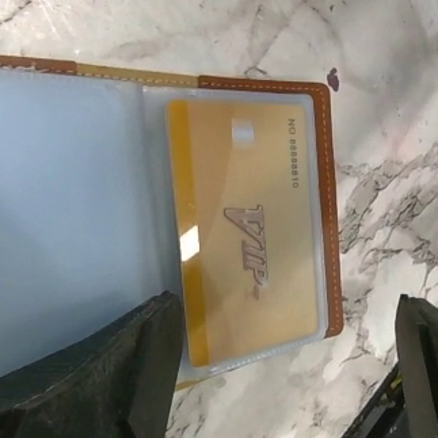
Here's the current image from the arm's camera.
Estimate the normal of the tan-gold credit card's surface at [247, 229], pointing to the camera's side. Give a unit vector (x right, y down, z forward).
[0.53, 0.01, -0.85]

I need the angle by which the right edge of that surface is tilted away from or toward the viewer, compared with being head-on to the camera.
away by 35°

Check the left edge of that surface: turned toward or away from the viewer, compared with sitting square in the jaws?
toward

